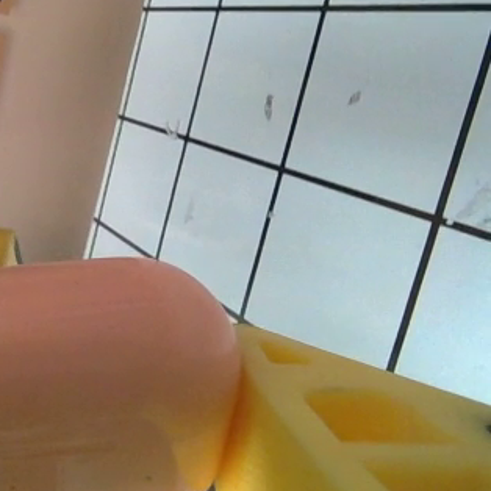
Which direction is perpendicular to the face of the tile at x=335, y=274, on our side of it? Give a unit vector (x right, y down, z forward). (-0.74, -0.06, -0.67)
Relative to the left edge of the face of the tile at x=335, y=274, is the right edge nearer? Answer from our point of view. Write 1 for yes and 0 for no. 1
